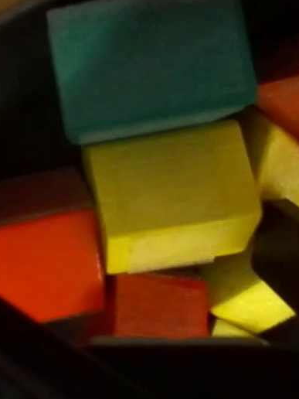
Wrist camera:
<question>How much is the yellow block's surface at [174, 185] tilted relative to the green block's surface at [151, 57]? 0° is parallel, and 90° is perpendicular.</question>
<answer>14°</answer>
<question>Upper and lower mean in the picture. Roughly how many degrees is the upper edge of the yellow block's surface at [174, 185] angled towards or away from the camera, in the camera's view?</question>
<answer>3° away</answer>
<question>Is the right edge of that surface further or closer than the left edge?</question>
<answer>Further</answer>
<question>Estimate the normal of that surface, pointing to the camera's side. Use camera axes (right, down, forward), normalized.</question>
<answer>(0.17, -0.03, -0.99)</answer>
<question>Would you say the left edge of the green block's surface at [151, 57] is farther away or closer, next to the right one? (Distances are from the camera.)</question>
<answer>Closer</answer>
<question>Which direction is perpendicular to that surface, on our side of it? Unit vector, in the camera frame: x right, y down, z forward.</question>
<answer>(0.15, 0.21, -0.97)</answer>
